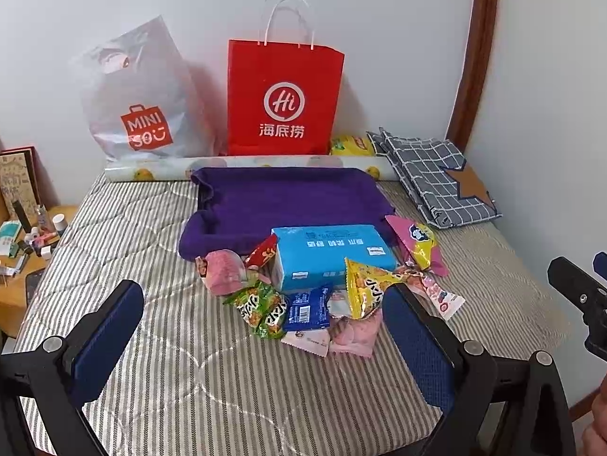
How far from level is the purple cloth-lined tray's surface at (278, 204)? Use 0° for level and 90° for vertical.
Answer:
1°
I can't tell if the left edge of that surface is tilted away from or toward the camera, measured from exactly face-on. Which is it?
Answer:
toward
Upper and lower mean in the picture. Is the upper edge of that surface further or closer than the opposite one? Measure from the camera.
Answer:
further
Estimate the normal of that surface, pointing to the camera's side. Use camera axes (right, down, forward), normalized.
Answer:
[0.15, -0.76, -0.63]
